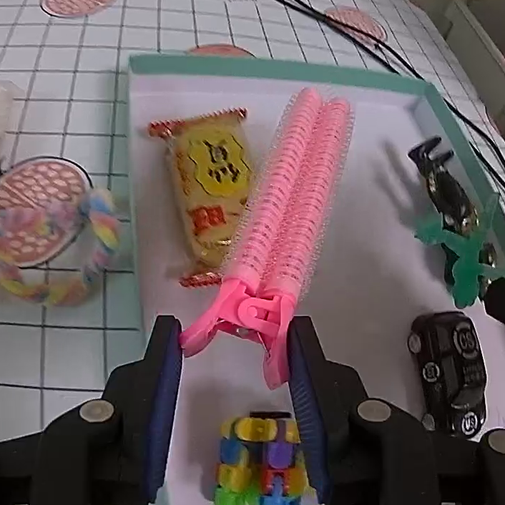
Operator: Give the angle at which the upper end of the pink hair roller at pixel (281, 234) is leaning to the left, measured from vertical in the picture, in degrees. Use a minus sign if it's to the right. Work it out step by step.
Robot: Ends: upper (328, 93); lower (230, 373)
Result: -19
